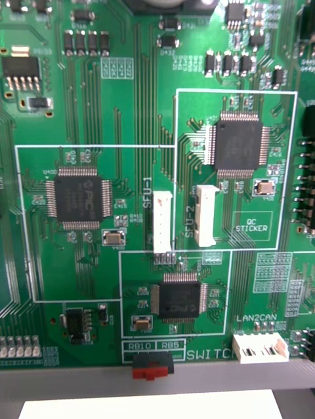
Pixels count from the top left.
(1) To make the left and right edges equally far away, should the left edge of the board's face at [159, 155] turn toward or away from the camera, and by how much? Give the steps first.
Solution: Normal (right, down, forward): x=0.07, y=0.25, z=-0.97
Result: turn it 5 degrees away from the camera
